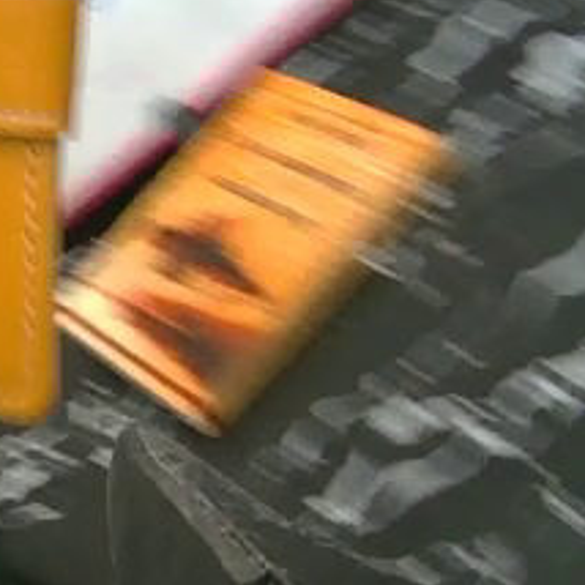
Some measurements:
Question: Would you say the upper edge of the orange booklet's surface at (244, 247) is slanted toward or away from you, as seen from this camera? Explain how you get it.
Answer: Normal (right, down, forward): [-0.30, -0.52, -0.80]
Result: Away from me

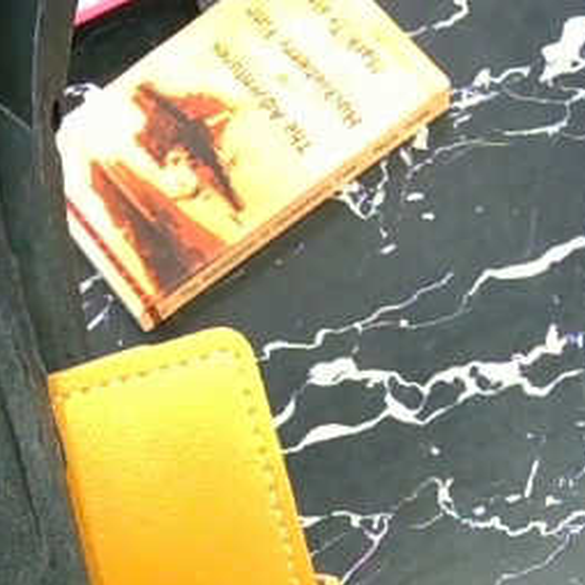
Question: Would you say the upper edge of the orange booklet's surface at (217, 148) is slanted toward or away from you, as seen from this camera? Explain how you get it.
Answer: Normal (right, down, forward): [-0.08, -0.43, -0.90]
Result: Away from me

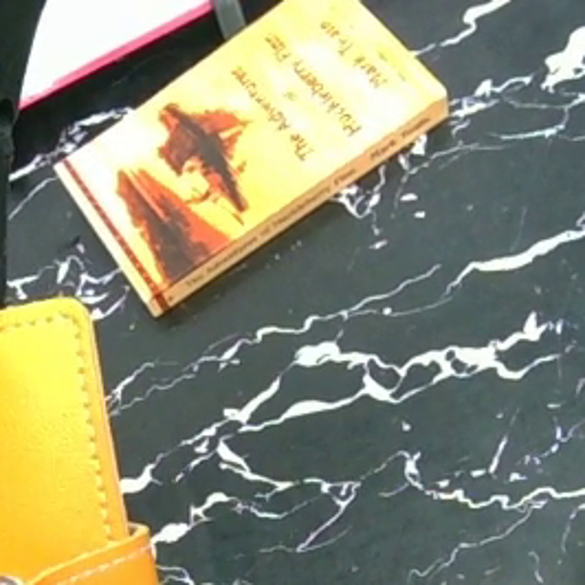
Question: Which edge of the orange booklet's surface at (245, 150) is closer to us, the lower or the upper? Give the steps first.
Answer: Normal (right, down, forward): [-0.15, -0.47, -0.87]
Result: The lower edge

